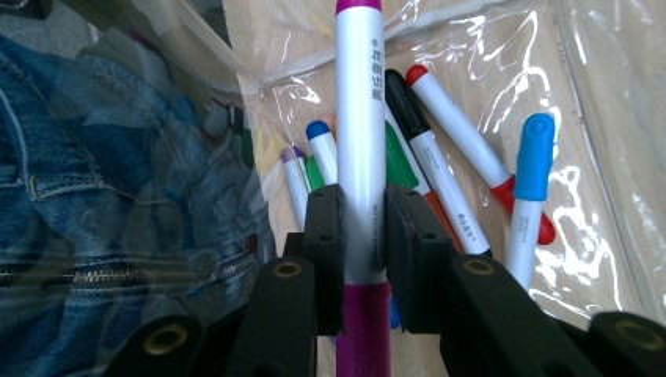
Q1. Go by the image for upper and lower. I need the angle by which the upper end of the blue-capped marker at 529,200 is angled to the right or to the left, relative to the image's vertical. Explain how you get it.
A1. Ends: upper 540,113; lower 517,286
Result: 8 degrees right

